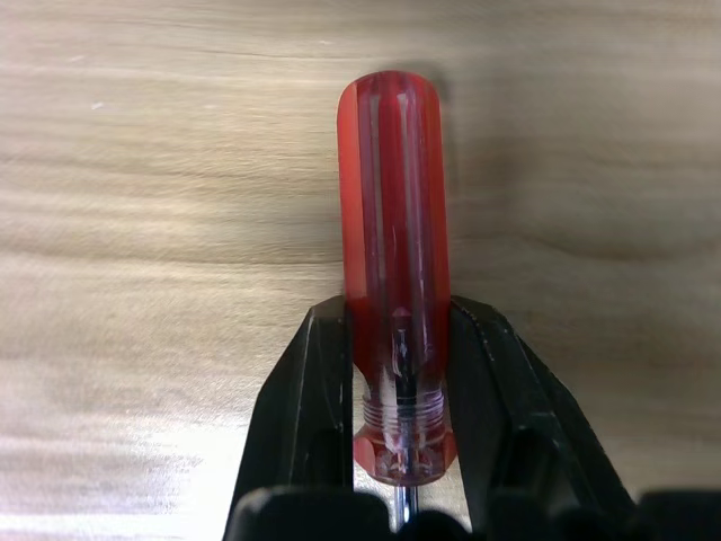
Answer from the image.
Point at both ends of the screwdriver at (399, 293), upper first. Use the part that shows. (388, 71) and (410, 526)
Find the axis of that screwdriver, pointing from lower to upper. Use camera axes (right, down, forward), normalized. (-0.06, -0.99, -0.09)
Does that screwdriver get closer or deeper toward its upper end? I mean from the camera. closer
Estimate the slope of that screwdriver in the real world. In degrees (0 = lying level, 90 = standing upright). 7°
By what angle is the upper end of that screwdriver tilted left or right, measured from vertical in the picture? 3° left
